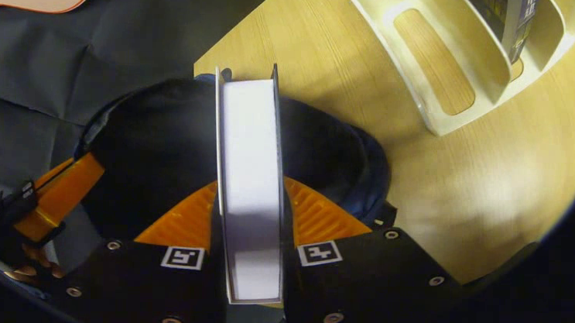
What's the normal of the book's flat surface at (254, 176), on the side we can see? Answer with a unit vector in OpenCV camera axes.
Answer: [0.11, 0.02, -0.99]
